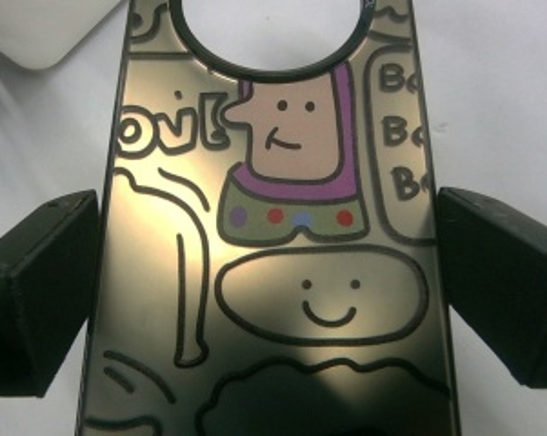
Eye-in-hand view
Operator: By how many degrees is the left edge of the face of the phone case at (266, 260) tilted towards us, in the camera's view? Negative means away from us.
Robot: 1
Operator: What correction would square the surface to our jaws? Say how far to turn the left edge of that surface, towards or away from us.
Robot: Turn it 3° towards us.
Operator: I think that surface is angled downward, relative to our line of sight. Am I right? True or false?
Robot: False.
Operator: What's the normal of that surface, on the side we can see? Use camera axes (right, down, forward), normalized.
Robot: (0.04, -0.26, -0.97)
